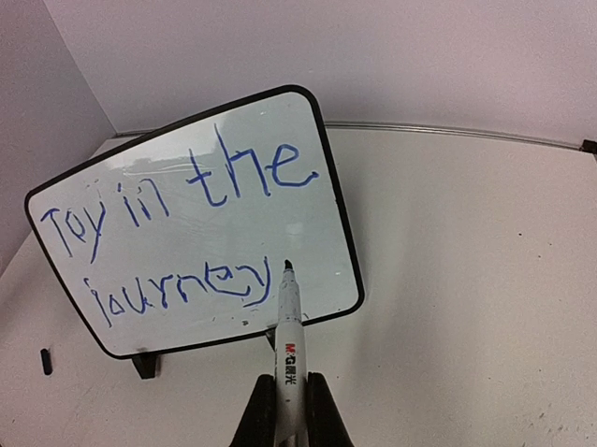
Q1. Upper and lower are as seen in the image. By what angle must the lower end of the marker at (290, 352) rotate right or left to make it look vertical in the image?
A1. 0 degrees.

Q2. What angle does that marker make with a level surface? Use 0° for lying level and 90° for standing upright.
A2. 20 degrees.

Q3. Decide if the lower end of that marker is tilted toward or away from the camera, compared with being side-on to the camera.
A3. Toward.

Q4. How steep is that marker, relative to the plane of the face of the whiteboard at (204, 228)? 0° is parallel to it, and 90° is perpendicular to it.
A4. 85 degrees.

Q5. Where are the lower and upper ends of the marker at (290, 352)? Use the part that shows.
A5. (291, 445) and (290, 260)

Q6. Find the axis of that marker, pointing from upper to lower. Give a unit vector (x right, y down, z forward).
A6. (0.02, 0.49, -0.87)

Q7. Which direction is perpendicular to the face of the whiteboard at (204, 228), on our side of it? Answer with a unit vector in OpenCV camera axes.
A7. (0.03, 0.41, -0.91)

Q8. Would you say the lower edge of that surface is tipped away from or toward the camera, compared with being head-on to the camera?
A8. Away.

